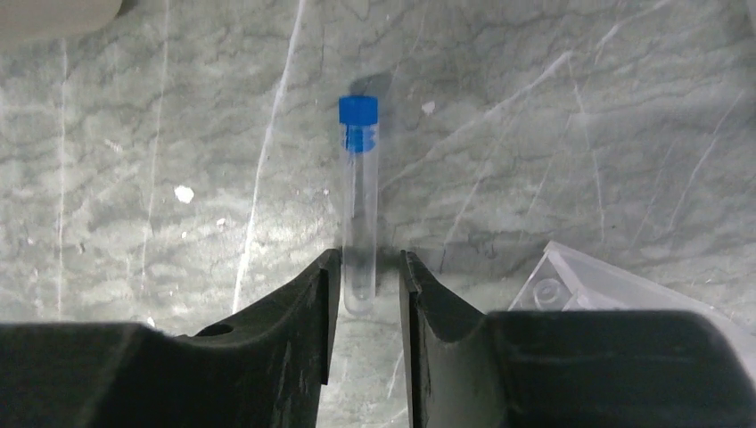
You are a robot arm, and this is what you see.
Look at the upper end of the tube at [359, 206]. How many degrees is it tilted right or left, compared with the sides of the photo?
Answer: 1° right
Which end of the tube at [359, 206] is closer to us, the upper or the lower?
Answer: upper
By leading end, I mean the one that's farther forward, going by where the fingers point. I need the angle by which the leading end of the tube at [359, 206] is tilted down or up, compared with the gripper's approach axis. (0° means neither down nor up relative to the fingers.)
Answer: 66° up
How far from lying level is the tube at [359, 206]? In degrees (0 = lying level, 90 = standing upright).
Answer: 3°
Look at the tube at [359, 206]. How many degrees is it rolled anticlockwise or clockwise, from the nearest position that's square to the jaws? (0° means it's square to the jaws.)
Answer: 3° clockwise
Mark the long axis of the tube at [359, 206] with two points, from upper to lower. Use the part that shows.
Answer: [360, 96] and [358, 315]
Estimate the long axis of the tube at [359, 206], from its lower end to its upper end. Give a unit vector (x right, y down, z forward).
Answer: (0.03, -0.90, -0.44)
